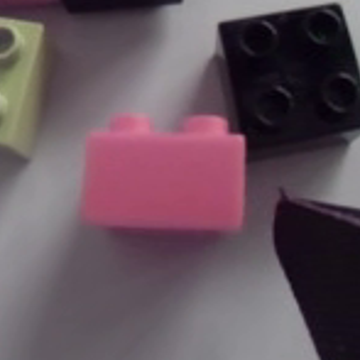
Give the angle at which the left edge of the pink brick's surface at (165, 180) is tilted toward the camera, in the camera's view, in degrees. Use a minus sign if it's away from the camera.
-3
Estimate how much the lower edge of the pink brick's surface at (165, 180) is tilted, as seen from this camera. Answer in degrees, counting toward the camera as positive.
6
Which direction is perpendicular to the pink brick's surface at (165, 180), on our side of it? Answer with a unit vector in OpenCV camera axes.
x=-0.02, y=-0.10, z=-0.99
